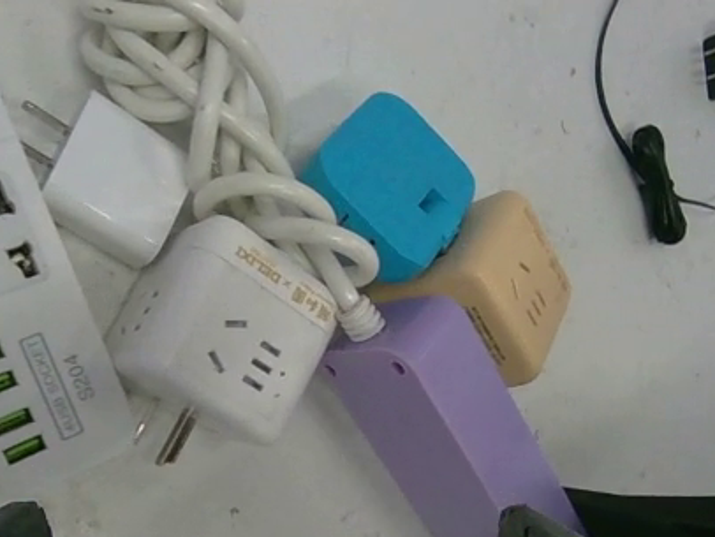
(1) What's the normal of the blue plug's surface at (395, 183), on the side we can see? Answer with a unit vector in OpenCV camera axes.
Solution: (0.53, -0.24, -0.81)
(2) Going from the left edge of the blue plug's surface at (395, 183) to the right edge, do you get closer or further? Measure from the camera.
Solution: Further
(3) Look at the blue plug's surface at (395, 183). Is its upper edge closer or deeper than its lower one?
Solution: Deeper
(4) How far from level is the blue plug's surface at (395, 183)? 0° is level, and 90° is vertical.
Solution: 8 deg
